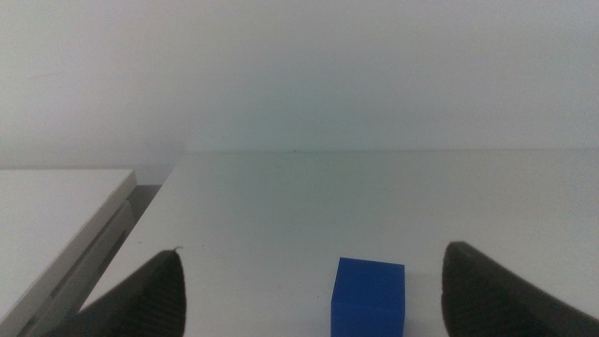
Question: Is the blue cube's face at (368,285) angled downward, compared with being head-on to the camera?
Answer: No.

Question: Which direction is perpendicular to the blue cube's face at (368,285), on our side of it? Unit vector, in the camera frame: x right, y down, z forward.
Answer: (-0.01, -0.89, -0.46)

